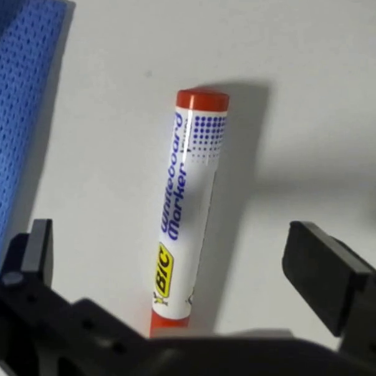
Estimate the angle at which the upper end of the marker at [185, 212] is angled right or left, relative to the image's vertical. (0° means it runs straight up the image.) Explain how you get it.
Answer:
Ends: upper [205, 88]; lower [165, 338]
Result: 9 degrees right
